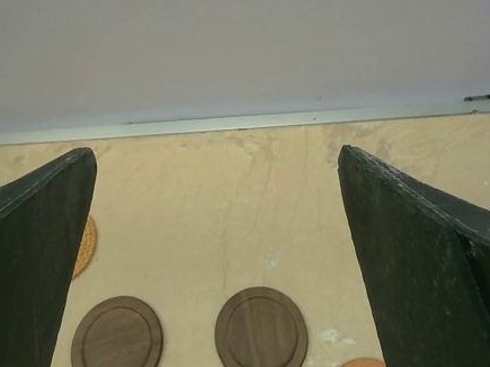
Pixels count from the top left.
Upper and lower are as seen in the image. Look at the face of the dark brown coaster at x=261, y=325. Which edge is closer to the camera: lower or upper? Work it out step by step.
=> Normal (right, down, forward): [-0.02, -0.51, -0.86]
Result: The lower edge
